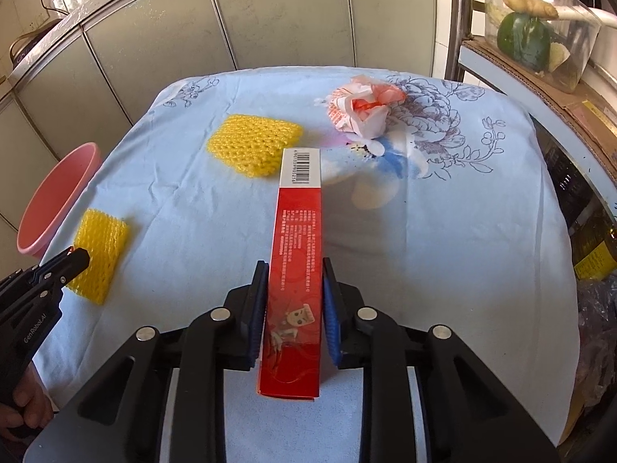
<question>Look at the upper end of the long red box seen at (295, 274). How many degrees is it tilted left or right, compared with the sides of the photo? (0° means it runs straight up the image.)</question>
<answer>3° right.</answer>
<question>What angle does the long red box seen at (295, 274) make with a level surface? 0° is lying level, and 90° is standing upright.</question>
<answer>3°.</answer>
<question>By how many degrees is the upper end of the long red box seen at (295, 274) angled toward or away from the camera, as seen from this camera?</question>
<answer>31° away from the camera.</answer>
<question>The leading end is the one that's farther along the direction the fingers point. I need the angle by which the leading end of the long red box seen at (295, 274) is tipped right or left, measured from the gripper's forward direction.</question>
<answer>4° right.</answer>
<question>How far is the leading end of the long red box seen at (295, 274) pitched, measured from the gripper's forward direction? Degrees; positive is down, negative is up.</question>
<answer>-35</answer>
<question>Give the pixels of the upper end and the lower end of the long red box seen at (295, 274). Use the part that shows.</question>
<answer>(301, 147) and (288, 399)</answer>
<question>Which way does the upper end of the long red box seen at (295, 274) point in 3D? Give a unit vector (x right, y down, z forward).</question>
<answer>x=0.02, y=-0.84, z=0.55</answer>
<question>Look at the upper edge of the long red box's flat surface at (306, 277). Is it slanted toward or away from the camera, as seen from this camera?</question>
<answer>Away from the camera.</answer>
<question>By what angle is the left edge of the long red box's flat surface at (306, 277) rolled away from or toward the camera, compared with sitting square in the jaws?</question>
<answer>6° away from the camera.</answer>
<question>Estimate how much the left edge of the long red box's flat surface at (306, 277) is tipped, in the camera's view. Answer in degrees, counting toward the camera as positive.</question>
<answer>-3</answer>
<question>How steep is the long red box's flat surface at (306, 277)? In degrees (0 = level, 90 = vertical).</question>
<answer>5°.</answer>
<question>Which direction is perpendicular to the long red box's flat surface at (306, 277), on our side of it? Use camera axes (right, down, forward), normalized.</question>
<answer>x=-0.05, y=-0.54, z=-0.84</answer>
